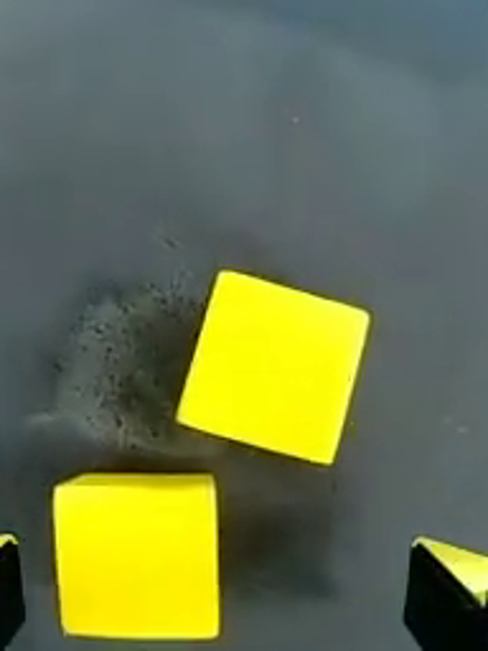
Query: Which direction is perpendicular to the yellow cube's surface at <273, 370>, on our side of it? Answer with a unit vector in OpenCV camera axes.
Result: [0.07, -0.16, -0.98]
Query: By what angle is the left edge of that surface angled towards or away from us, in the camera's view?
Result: towards us by 7°
